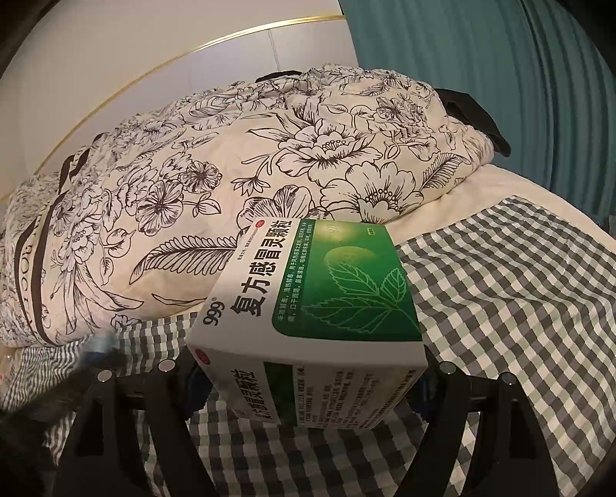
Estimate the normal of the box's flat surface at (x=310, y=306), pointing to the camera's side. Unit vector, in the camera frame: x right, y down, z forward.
(0.02, -0.81, -0.59)
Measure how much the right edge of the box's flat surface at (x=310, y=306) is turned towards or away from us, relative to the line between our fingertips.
1° away from us.
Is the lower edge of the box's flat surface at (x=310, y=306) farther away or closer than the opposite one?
Closer.
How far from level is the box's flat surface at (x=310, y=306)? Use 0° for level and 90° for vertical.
16°.
